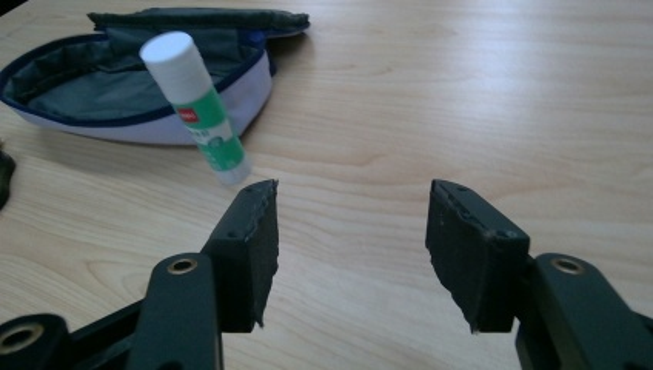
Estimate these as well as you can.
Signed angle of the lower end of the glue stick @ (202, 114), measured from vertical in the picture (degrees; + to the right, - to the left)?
29
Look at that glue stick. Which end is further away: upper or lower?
the lower end
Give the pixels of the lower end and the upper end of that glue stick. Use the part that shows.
(240, 181) and (158, 36)
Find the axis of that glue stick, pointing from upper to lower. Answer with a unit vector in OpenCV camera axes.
(0.16, 0.62, 0.77)
